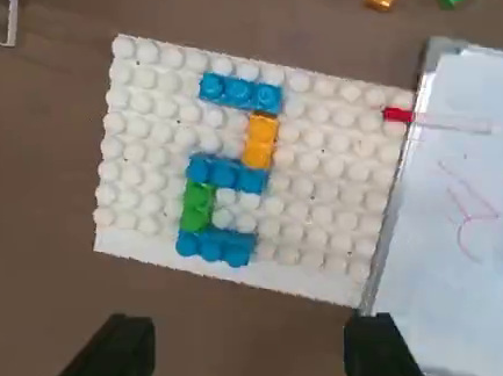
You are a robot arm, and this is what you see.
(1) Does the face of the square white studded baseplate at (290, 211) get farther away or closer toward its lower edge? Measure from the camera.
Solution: Farther away
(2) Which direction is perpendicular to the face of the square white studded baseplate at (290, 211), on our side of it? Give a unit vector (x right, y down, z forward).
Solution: [-0.14, 0.21, -0.97]
